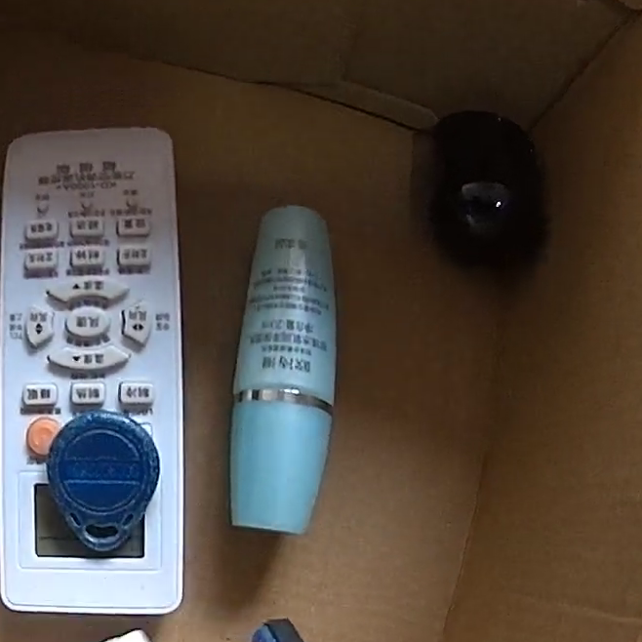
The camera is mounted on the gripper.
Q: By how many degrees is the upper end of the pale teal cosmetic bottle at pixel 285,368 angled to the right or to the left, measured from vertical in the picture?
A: Right by 6 deg.
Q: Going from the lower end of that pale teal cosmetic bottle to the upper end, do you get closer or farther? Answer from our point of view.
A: Farther.
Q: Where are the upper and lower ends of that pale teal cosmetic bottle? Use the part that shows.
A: 296,205 and 264,531
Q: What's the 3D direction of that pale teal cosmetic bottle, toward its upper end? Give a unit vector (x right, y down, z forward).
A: x=0.08, y=-0.91, z=0.40
